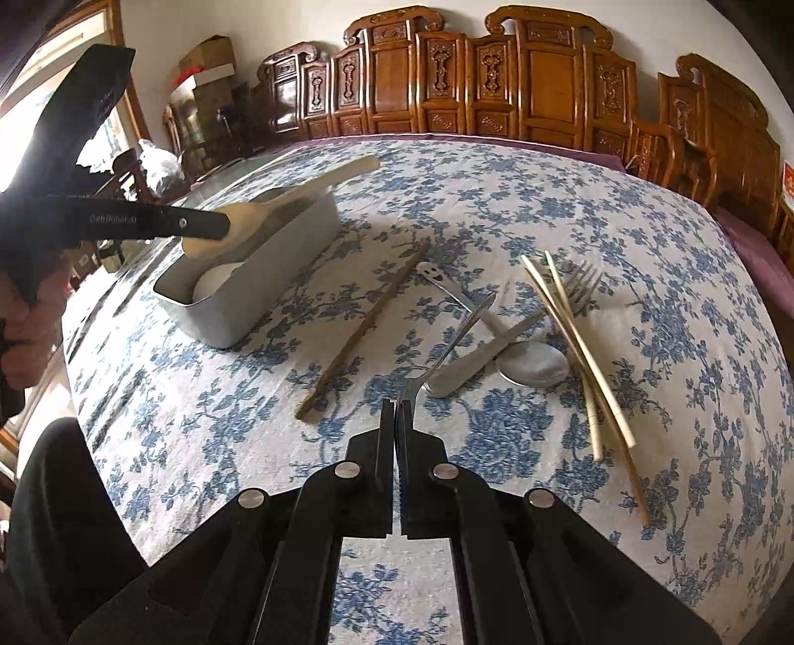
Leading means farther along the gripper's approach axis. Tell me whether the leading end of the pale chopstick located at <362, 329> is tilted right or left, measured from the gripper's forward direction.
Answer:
right
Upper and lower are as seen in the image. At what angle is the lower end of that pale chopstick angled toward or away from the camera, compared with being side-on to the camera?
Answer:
toward the camera by 34 deg
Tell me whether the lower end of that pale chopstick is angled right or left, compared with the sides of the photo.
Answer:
left
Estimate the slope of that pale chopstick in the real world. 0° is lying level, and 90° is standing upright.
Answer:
0 deg
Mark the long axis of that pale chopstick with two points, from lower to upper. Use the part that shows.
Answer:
<296, 418> and <429, 241>
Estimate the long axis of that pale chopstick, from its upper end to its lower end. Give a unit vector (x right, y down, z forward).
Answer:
(-0.46, 0.68, -0.57)
